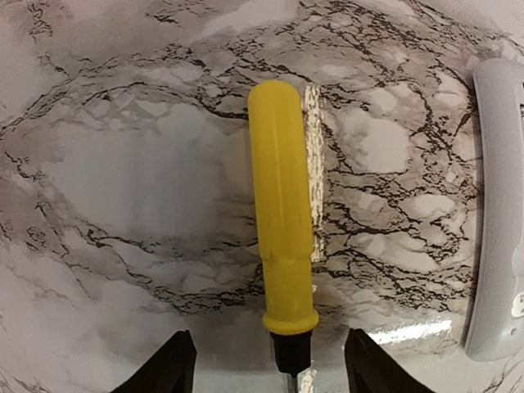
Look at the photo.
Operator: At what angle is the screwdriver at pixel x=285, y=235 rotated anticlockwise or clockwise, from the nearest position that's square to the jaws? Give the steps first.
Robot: Ends: upper x=273, y=80; lower x=293, y=391
Axis, lower to upper (right, down, forward): (-0.07, -1.00, -0.02)
Fingers: (0.02, -0.39, 0.92)
Result: 3 degrees anticlockwise
